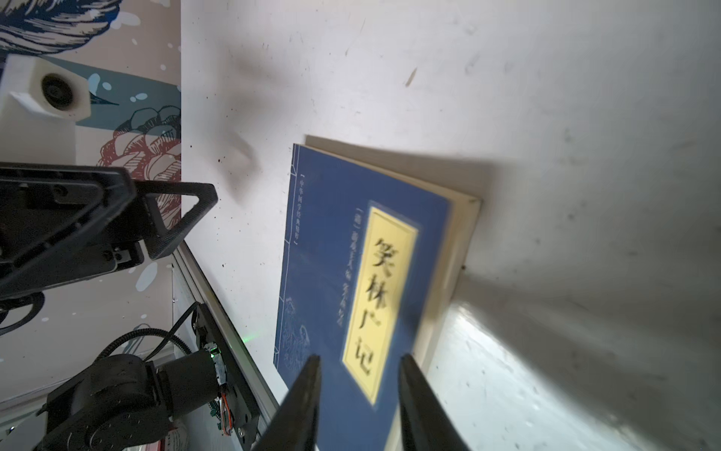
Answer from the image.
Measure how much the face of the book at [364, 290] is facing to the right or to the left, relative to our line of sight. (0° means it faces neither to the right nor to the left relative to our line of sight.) 47° left.
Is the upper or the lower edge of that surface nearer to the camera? Upper.
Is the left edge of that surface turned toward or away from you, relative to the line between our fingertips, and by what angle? 47° away.
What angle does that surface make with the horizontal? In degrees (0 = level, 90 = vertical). 2°.
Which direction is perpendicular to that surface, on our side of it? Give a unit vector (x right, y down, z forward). [-0.72, 0.09, -0.69]
